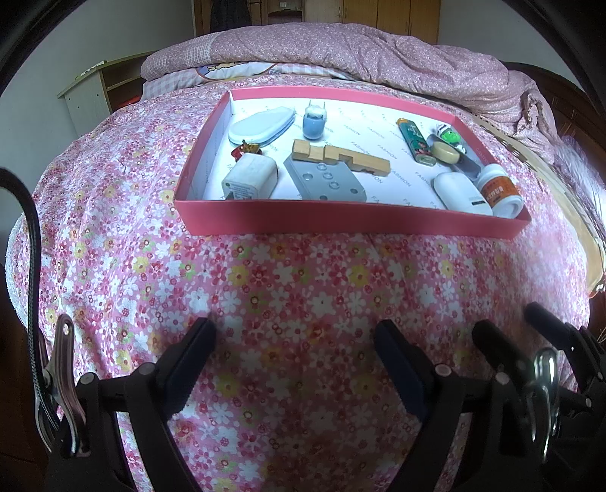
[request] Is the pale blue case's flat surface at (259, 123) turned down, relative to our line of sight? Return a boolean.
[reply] False
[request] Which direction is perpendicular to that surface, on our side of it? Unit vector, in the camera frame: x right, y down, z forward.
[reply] [0.07, -0.53, -0.84]
